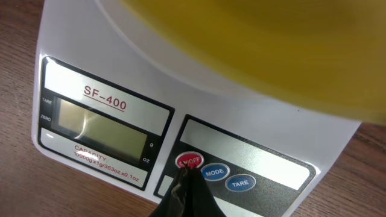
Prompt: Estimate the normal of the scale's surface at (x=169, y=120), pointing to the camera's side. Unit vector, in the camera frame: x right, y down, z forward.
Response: (-0.14, 0.33, -0.93)

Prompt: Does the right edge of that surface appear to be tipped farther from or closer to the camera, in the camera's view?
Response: closer

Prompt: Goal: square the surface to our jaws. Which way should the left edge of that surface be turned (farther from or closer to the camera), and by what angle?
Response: turn it 8 degrees closer to the camera

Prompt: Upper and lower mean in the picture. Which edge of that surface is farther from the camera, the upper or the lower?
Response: lower

